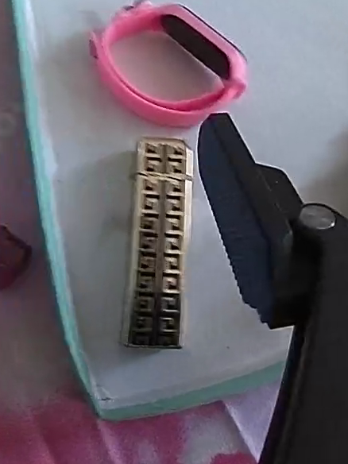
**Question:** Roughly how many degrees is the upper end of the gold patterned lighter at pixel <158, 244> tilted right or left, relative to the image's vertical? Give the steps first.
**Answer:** Ends: upper <167, 139>; lower <147, 348>
Result: Right by 5 degrees.

